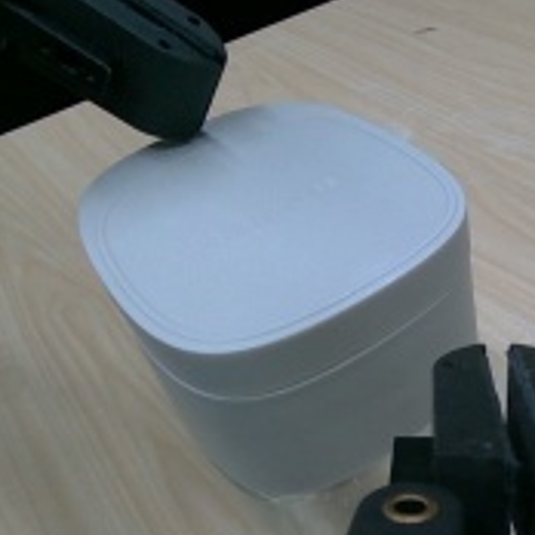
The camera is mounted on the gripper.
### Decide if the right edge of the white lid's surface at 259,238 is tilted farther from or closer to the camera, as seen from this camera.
Closer to the camera.

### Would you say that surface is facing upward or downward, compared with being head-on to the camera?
Upward.

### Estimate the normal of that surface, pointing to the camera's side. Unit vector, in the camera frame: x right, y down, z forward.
(-0.27, -0.75, -0.61)

